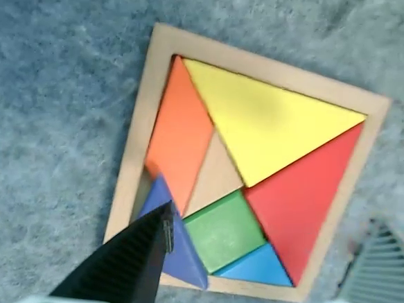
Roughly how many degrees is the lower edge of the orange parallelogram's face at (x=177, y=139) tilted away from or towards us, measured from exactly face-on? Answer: away from us by 10°
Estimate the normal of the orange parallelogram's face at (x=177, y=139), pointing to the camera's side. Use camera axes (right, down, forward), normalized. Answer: (0.21, 0.21, -0.95)
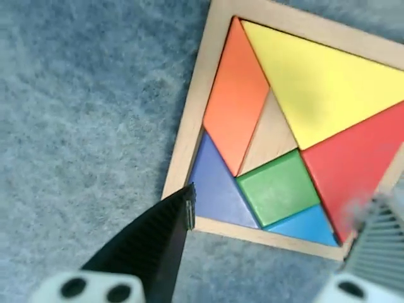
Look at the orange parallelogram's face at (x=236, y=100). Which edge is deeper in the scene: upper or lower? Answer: the lower edge
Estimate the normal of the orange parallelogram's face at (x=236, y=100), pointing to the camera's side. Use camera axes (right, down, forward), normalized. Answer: (0.02, 0.36, -0.93)
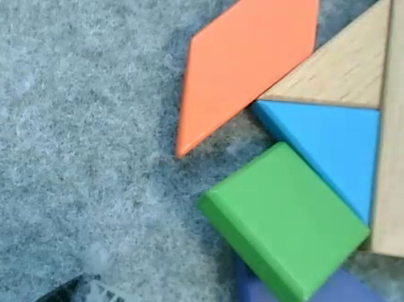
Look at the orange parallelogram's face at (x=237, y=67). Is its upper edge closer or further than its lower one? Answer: further
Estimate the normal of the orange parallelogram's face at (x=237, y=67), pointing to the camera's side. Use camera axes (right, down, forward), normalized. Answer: (0.20, -0.22, -0.96)
